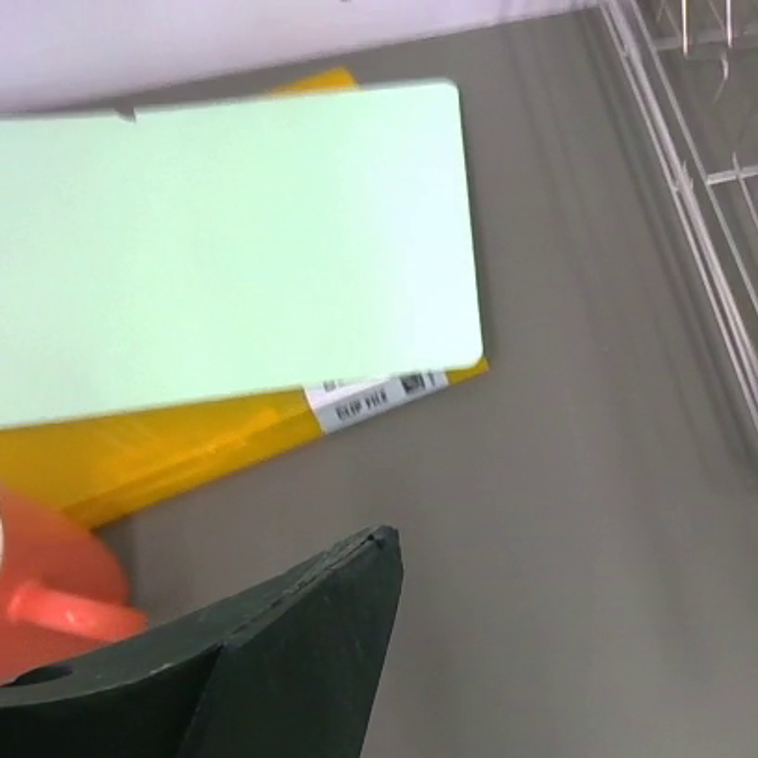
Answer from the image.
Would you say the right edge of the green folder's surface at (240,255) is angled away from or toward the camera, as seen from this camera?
Toward
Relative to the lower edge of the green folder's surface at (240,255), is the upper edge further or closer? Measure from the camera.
Further
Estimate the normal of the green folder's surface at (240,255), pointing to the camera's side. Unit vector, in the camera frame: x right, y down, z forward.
x=-0.26, y=-0.46, z=-0.85
